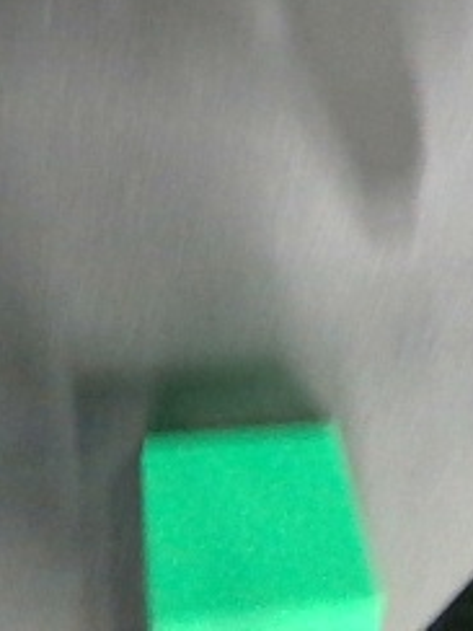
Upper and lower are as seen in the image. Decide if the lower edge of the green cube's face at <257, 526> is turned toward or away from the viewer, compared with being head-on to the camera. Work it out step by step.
Normal (right, down, forward): (0.02, -0.83, -0.55)
Result: toward
